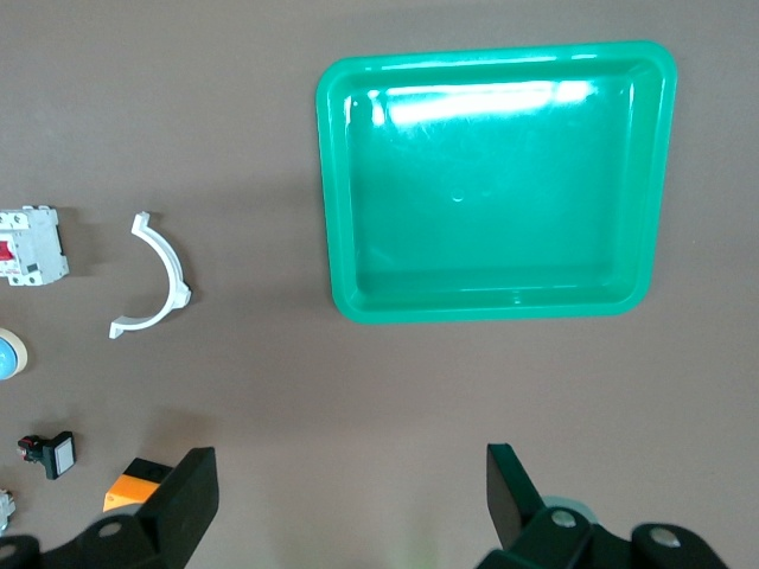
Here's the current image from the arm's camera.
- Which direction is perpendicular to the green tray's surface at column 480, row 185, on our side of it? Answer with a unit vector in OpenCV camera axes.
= x=-0.05, y=0.31, z=-0.95
